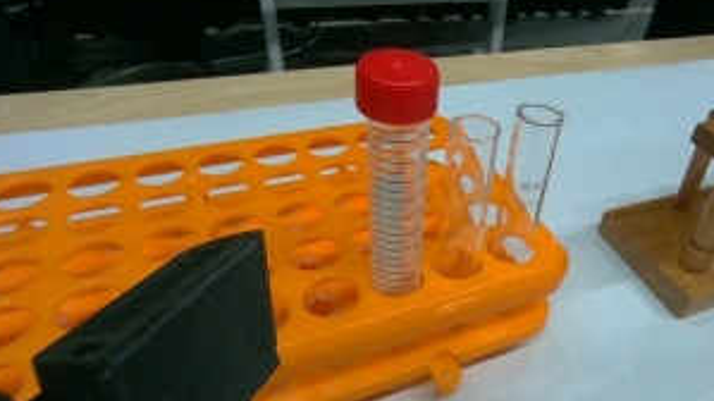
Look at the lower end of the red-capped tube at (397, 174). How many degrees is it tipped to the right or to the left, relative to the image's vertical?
0 degrees.
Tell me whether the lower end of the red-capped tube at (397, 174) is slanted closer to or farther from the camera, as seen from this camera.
Farther.
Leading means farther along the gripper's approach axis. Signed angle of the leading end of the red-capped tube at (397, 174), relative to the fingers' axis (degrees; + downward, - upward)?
65
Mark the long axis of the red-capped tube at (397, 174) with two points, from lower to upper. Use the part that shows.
(398, 294) and (397, 48)
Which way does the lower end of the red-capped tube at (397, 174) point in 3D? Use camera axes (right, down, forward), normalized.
x=0.05, y=0.77, z=0.64
